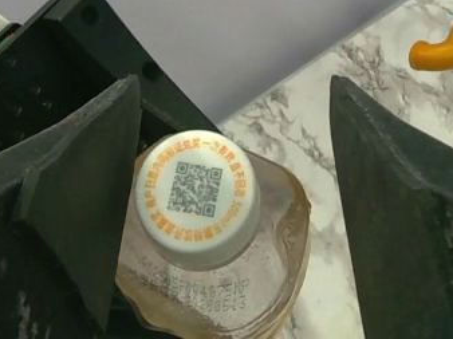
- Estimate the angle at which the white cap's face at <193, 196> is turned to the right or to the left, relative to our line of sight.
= 8 degrees left
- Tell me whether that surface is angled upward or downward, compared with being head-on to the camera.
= Up
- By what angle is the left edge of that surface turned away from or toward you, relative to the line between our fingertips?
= 1 degree away
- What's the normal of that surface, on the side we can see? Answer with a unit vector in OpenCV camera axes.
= x=-0.08, y=-0.20, z=-0.98
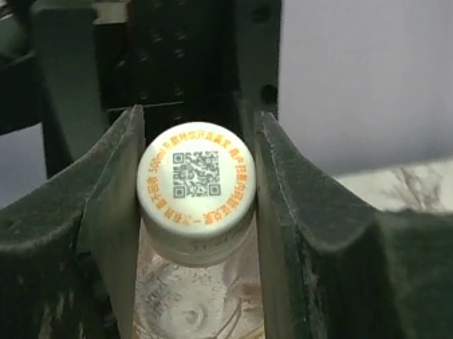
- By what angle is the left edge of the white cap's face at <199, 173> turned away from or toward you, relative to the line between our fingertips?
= 2 degrees toward
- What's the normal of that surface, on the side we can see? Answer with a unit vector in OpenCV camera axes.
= x=0.02, y=-0.43, z=-0.90
